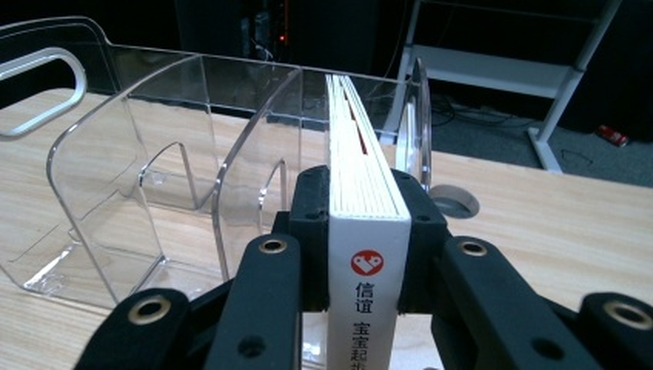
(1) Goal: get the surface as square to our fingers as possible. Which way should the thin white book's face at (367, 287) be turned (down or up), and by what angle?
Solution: turn it 4° up
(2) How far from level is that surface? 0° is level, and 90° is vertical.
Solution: 73°
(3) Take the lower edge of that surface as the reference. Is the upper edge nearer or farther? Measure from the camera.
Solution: nearer
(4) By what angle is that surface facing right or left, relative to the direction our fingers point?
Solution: 0°
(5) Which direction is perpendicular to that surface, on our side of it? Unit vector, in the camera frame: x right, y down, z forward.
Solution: x=0.01, y=0.38, z=-0.93
